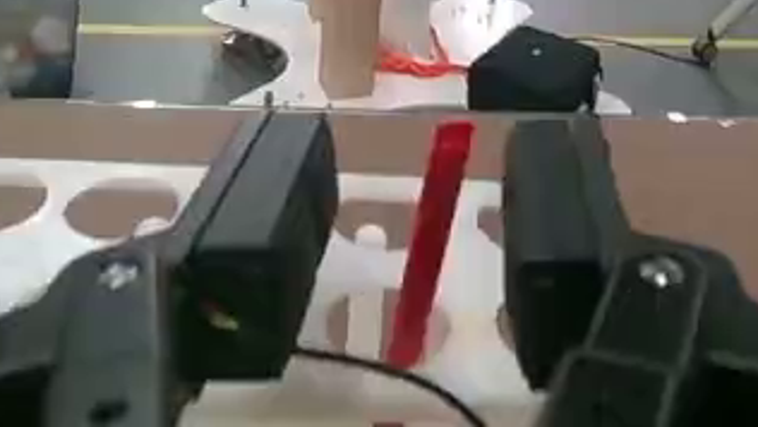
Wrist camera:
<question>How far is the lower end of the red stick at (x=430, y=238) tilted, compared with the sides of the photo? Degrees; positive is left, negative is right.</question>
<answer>13</answer>
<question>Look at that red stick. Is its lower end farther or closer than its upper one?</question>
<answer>farther</answer>
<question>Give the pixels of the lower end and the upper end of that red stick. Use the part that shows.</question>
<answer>(x=401, y=367) and (x=457, y=120)</answer>
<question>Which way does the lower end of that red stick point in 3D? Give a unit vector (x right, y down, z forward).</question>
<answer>[-0.14, 0.71, 0.69]</answer>
